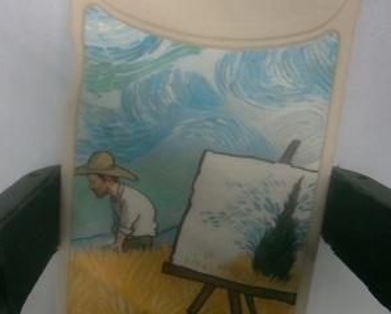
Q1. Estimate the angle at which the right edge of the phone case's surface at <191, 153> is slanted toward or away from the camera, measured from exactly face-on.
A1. away from the camera by 6 deg

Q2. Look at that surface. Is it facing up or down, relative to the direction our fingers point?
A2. up

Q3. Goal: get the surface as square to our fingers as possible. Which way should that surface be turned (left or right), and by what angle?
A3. 0 deg

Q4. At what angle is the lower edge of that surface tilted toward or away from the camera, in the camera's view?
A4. away from the camera by 6 deg

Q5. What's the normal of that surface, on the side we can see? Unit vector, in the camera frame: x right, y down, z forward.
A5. x=0.11, y=0.11, z=-0.99

